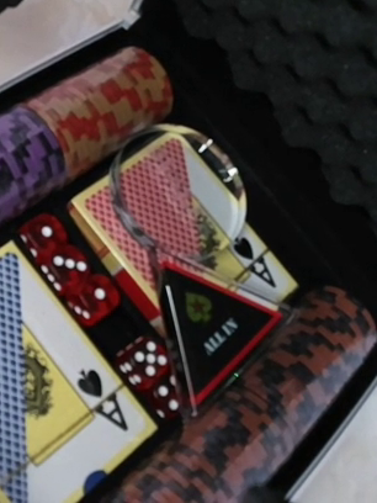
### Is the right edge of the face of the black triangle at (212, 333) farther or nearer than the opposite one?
Farther.

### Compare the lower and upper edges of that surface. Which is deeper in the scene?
Upper.

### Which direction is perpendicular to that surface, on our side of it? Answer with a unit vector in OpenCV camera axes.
x=0.43, y=-0.36, z=-0.83

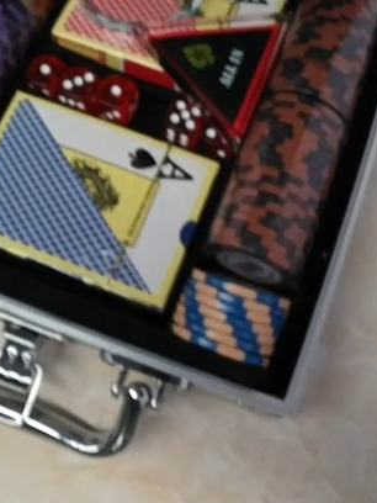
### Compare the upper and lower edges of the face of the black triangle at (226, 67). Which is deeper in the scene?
Upper.

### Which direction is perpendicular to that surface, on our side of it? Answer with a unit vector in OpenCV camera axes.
x=0.06, y=-0.28, z=-0.96

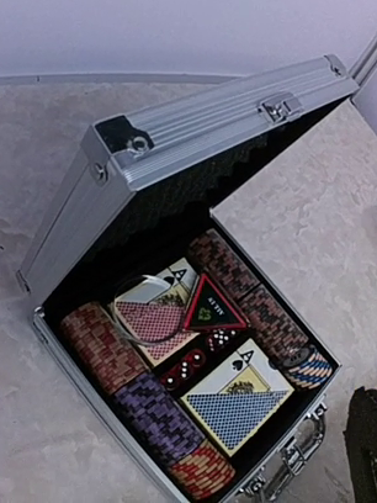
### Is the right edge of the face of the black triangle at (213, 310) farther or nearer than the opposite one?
Farther.

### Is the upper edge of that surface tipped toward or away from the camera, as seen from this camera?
Away.

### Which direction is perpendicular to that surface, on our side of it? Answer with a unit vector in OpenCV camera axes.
x=0.34, y=-0.48, z=-0.81

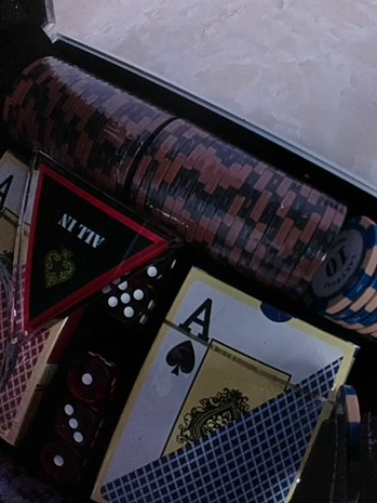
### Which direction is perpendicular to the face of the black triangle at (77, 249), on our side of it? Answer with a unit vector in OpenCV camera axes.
x=-0.03, y=-0.25, z=-0.97

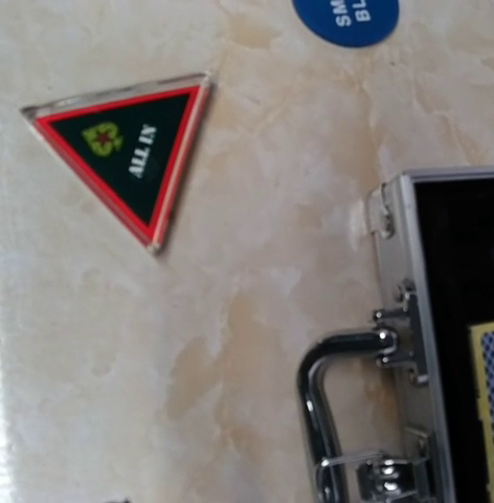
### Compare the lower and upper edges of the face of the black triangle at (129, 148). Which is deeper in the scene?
Upper.

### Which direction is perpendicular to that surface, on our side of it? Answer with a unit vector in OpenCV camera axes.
x=0.14, y=-0.16, z=-0.98

